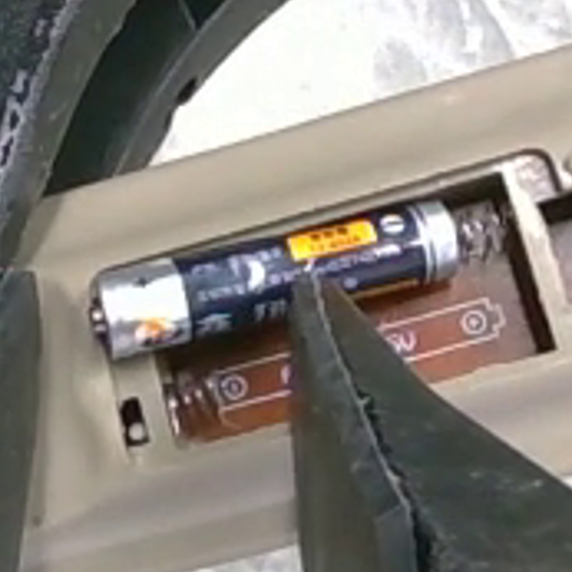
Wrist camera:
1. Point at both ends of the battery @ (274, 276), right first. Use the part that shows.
(458, 226) and (91, 326)
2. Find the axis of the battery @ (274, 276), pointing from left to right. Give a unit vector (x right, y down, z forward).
x=0.96, y=-0.27, z=0.01
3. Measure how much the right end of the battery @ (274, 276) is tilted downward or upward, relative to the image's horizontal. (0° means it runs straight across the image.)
up by 15 deg
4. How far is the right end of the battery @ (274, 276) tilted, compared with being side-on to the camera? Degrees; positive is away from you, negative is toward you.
0
